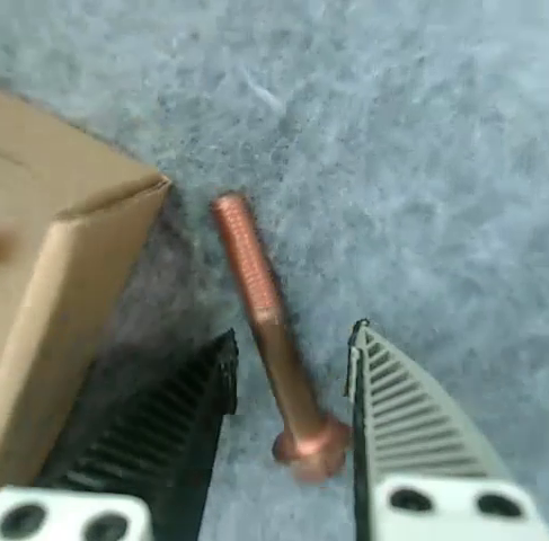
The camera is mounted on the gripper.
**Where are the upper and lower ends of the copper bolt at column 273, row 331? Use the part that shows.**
column 226, row 193 and column 324, row 480

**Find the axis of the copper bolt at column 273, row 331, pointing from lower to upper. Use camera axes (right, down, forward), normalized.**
(-0.32, -0.94, -0.12)

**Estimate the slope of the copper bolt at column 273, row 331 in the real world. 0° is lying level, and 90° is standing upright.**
3 deg

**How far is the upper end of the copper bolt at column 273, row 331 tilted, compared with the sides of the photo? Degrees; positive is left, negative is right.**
19

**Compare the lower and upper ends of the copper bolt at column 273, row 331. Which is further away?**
lower

